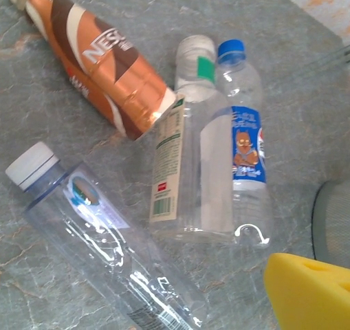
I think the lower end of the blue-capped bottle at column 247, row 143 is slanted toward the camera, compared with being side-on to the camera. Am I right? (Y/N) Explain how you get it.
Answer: Ends: lower column 256, row 246; upper column 237, row 38
Axis, upper to lower (right, down, forward): (0.01, 0.95, -0.30)
Result: Y
